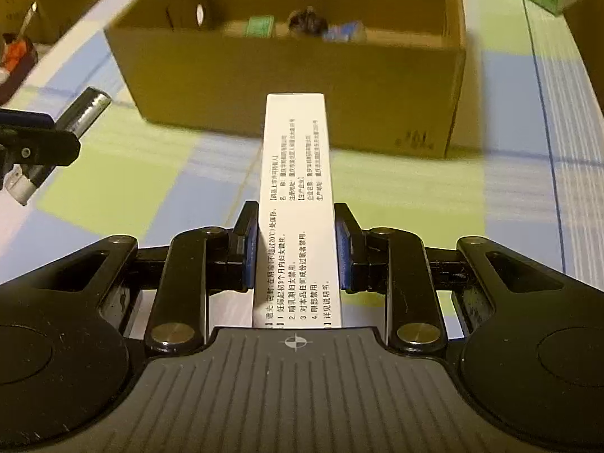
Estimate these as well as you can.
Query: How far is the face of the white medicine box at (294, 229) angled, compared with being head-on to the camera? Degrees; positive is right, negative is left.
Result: -3
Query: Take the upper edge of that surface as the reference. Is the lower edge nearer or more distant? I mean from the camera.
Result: nearer
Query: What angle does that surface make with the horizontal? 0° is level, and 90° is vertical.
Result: 6°
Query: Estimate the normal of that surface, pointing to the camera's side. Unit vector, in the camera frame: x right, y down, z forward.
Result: (-0.03, -0.57, -0.82)
